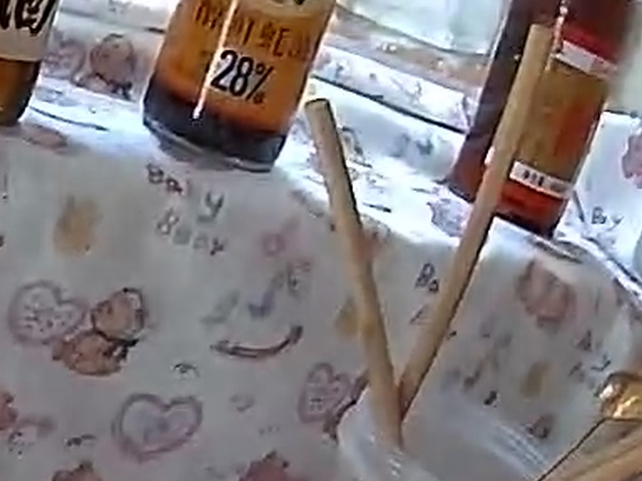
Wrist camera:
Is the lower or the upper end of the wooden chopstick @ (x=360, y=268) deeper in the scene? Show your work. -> Ends: lower (x=395, y=443); upper (x=314, y=96)
Axis, upper to lower (right, down, forward): x=0.24, y=0.87, z=0.43
Result: lower
